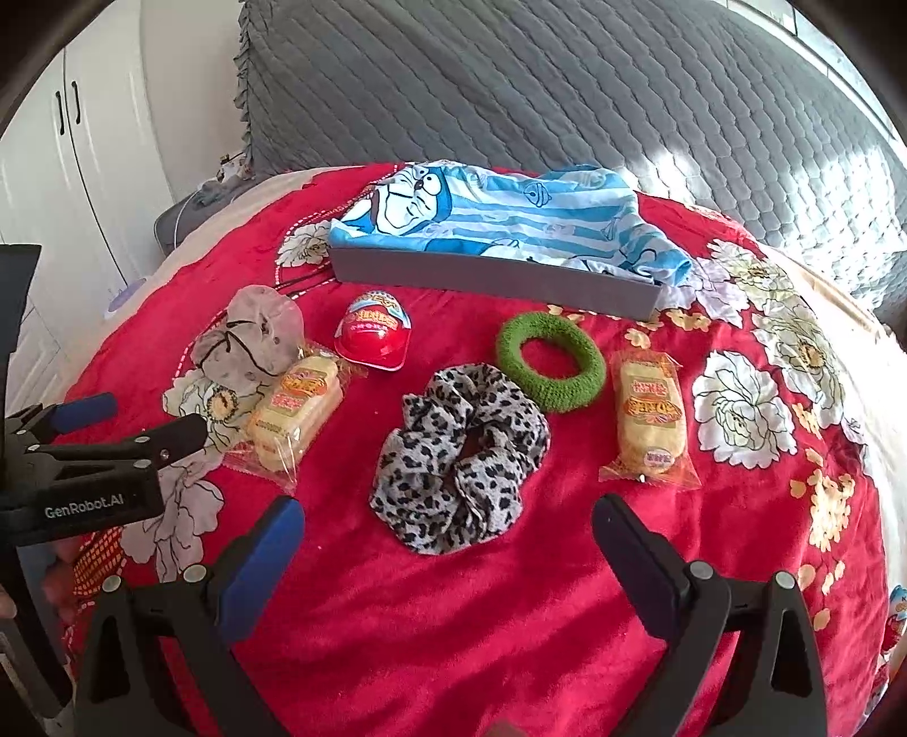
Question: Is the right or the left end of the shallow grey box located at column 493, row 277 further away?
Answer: the left end

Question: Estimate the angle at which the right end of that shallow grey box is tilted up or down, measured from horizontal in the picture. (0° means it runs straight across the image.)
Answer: down by 7 deg

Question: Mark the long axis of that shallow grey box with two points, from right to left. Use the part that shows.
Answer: column 658, row 308 and column 326, row 265

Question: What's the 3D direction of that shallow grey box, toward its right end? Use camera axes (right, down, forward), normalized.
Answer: x=0.97, y=0.16, z=-0.20

